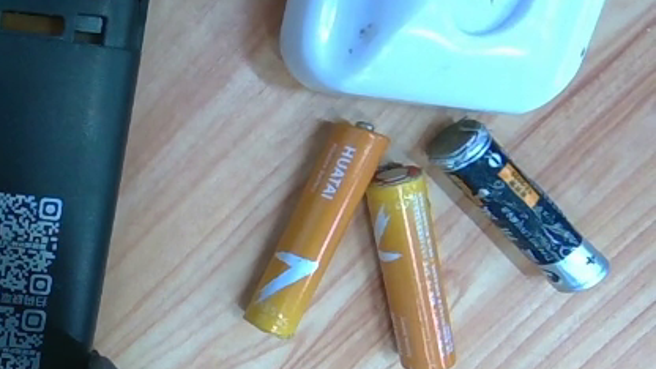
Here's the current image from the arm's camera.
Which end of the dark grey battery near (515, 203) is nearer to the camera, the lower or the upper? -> upper
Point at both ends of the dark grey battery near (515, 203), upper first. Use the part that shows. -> (445, 128) and (593, 285)
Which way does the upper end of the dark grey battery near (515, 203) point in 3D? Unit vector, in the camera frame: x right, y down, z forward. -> (-0.62, -0.66, -0.43)
